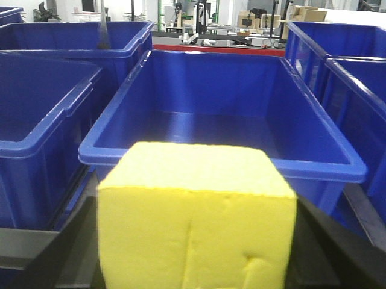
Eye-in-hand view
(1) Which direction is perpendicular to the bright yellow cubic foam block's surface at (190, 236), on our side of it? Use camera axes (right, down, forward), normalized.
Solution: (0.03, 0.30, -0.95)
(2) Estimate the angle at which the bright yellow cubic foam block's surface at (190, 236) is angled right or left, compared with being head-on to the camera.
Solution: 2° right
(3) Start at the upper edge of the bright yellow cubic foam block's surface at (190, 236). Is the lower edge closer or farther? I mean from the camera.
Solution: farther
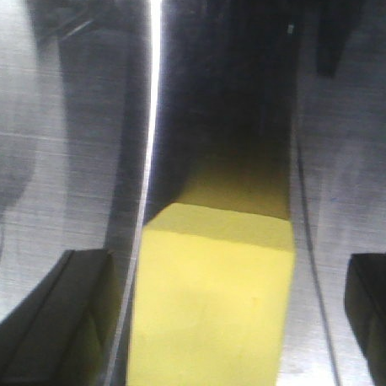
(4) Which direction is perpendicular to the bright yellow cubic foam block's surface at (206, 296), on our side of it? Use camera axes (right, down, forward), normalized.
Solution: (-0.21, 0.09, -0.97)
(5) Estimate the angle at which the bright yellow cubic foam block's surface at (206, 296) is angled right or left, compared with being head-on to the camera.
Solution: 11° left
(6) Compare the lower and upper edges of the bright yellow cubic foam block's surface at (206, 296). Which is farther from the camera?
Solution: lower
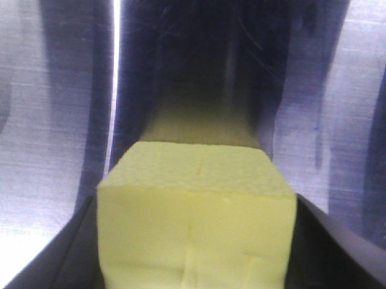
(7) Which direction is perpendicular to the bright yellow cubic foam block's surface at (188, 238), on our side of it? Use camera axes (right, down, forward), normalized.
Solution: (-0.01, 0.06, -1.00)
